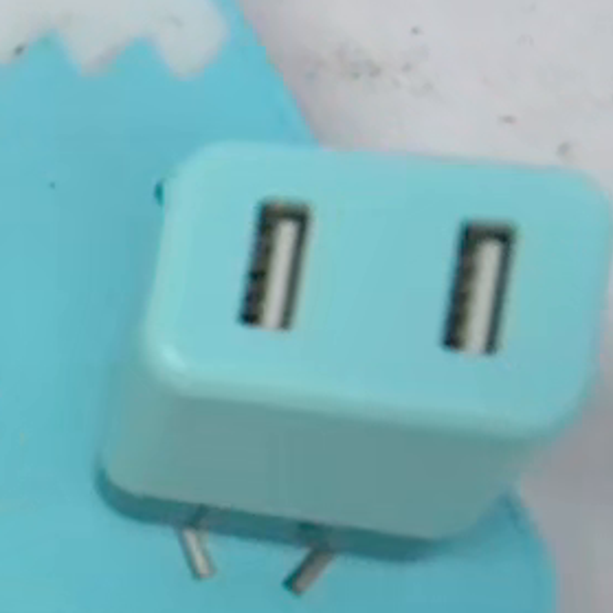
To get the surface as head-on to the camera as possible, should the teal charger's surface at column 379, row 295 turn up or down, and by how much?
turn it down by 24°
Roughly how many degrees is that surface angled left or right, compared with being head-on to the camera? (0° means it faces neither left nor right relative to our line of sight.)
right by 14°
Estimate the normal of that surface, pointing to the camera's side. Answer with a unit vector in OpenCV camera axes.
(0.18, -0.39, -0.90)
